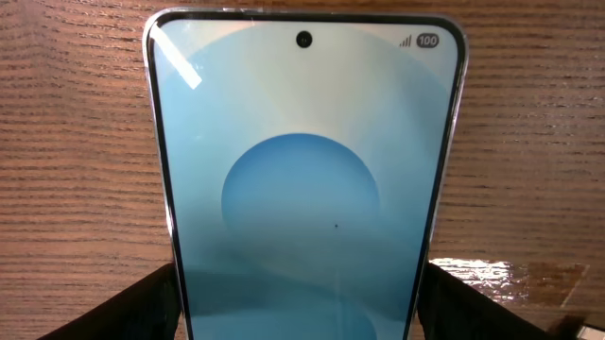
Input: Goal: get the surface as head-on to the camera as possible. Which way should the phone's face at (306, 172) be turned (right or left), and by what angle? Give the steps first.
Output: Normal (right, down, forward): (0.01, 0.32, -0.95)
Result: turn it 1° left
